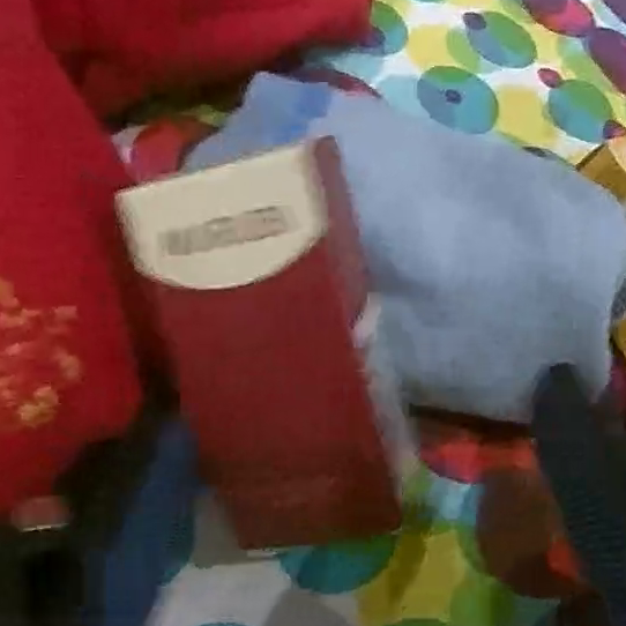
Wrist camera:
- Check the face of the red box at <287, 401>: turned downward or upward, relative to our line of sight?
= downward
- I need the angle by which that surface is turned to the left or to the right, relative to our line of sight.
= to the left by 4 deg
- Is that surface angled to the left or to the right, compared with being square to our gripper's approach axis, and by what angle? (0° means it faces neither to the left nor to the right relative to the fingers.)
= to the right by 3 deg
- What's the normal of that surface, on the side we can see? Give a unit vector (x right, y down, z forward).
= x=-0.02, y=0.43, z=-0.90
